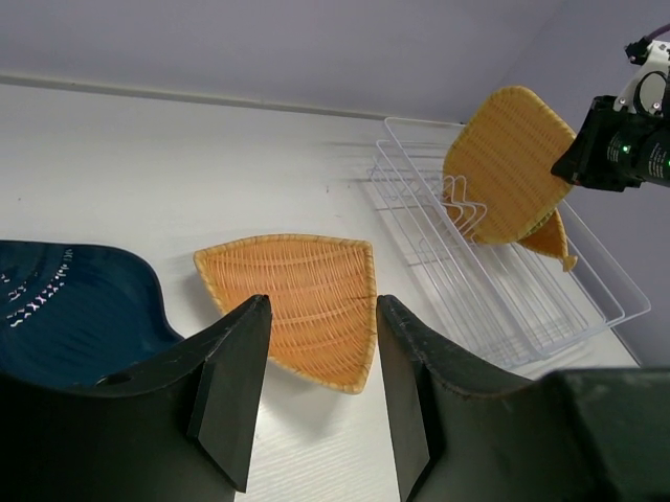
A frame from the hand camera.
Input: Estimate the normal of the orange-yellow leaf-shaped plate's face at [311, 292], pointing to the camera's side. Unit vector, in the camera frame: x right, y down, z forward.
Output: [0.30, -0.57, -0.77]
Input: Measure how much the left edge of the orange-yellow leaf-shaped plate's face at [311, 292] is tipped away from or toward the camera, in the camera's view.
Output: toward the camera by 17°
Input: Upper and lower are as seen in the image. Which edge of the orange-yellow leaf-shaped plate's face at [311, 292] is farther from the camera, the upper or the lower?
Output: the upper edge
